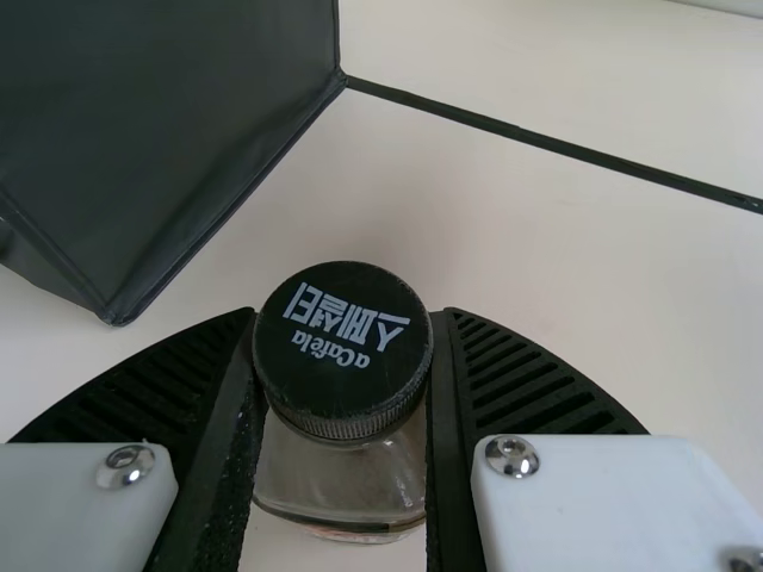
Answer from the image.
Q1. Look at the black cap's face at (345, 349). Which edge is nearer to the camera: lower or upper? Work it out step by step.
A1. Normal (right, down, forward): [0.02, -0.55, -0.84]
Result: Lower

